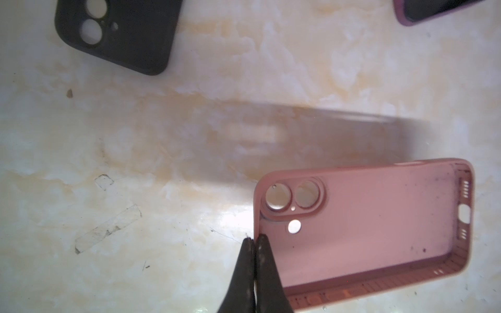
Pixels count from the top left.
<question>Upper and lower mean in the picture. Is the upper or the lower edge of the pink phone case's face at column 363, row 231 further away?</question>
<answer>lower</answer>
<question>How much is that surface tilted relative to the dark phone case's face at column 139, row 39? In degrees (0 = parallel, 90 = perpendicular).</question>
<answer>11 degrees</answer>
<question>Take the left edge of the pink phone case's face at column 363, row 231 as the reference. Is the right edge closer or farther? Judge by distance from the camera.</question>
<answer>farther</answer>
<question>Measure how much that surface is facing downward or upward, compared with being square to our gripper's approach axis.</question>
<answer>up by 22 degrees</answer>
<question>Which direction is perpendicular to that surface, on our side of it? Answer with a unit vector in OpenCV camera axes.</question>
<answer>(0.16, 0.11, -0.98)</answer>
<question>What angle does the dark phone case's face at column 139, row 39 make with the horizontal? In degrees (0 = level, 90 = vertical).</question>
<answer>2 degrees</answer>
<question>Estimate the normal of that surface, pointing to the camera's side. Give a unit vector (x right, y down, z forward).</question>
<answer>(-0.01, 0.16, -0.99)</answer>
